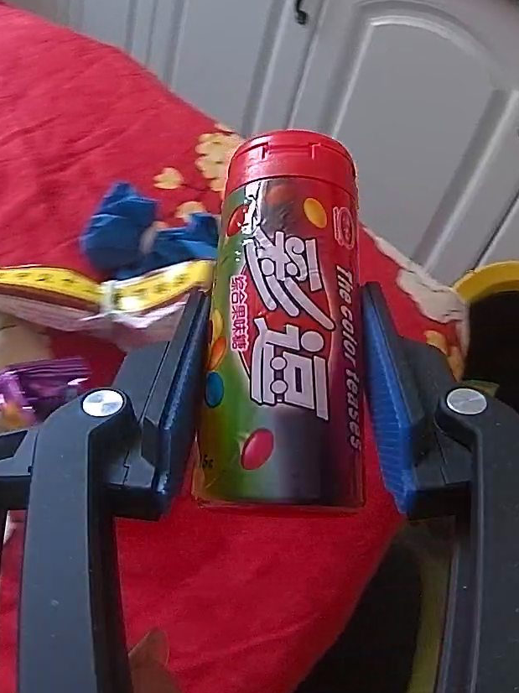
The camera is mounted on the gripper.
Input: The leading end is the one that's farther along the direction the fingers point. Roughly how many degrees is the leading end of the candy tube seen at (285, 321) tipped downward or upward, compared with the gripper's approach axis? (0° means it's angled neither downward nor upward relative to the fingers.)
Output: Up by 37 deg.
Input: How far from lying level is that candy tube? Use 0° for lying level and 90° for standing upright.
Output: 15 deg.
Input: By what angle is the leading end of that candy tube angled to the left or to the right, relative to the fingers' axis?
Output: Right by 3 deg.
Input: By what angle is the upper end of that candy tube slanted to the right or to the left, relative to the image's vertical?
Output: Right by 2 deg.
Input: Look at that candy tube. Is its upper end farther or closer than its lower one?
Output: Farther.
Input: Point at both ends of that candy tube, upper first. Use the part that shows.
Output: (292, 130) and (276, 509)
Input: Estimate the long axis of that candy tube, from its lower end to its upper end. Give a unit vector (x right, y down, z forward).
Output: x=0.06, y=-0.94, z=0.34
